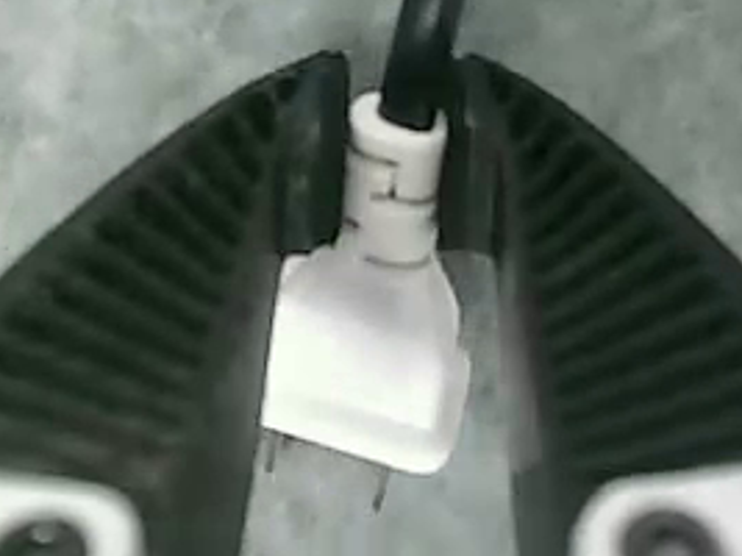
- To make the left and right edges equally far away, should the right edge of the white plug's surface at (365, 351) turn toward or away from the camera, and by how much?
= Turn it 1° away from the camera.
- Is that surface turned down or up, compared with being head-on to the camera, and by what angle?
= 25° down.
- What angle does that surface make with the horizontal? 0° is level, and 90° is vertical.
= 9°.
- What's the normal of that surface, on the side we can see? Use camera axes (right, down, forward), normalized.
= (-0.02, 0.38, -0.92)
